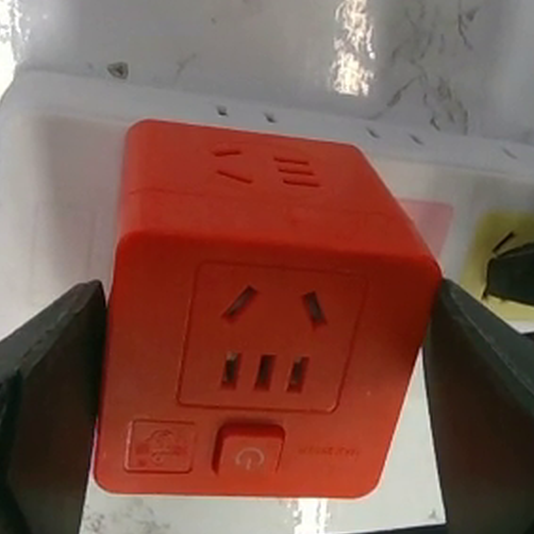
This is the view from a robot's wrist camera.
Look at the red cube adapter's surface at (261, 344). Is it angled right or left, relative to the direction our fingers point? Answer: Right.
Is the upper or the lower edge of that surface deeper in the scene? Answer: Lower.
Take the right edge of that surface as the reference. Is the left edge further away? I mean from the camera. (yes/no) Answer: No.
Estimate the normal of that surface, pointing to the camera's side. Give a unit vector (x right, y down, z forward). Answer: (0.16, 0.46, -0.87)
